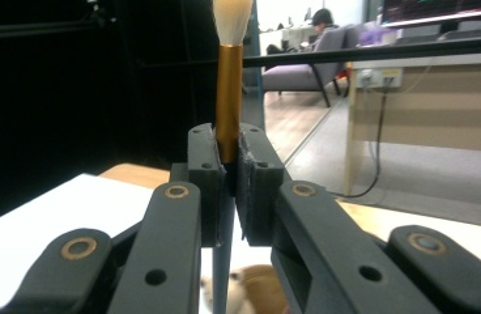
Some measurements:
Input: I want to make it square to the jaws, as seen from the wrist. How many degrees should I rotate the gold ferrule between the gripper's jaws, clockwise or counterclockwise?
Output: Turn it 2 degrees CCW
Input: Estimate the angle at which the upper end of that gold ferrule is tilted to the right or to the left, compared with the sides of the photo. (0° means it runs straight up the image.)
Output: 4 degrees right
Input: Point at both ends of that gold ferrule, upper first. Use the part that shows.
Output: x=232, y=44 and x=225, y=162
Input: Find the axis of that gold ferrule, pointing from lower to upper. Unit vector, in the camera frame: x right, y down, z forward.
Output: x=0.07, y=-0.96, z=-0.26
